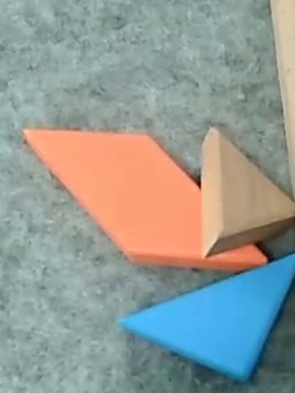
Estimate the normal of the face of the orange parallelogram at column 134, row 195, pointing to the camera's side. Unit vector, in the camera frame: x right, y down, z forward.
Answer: (-0.12, -0.45, -0.88)
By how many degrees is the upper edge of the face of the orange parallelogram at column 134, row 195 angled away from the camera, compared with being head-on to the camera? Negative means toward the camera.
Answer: 27
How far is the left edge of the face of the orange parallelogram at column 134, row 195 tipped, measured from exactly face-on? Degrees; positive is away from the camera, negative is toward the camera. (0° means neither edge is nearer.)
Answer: 9
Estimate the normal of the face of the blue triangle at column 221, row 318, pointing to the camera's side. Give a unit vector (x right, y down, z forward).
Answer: (-0.14, -0.44, -0.88)
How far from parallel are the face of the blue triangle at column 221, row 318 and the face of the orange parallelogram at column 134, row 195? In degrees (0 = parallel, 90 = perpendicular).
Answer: 1°
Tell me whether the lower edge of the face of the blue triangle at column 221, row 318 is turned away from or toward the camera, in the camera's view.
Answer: toward
